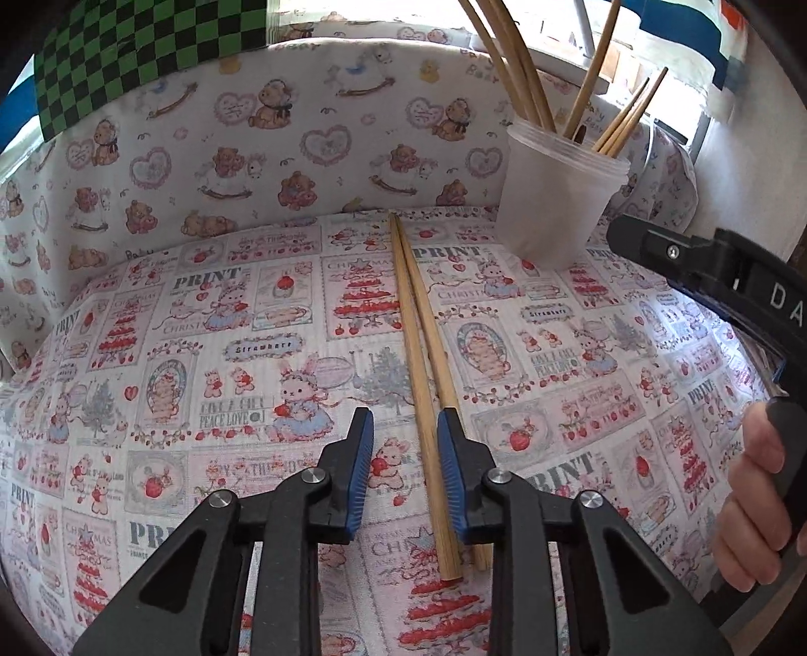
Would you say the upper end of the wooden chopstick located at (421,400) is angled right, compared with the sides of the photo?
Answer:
no
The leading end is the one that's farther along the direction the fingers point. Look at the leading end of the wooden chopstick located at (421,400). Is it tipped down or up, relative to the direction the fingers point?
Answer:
up
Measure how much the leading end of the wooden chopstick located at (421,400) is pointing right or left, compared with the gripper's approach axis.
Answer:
7 deg left
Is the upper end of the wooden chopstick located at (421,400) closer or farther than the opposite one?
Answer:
farther
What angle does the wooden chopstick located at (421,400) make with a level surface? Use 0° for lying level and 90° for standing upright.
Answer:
0 deg
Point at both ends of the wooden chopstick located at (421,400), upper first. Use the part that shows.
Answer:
(392,217) and (448,580)
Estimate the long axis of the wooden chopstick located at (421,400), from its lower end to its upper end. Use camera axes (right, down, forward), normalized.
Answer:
(-0.11, -0.76, 0.64)
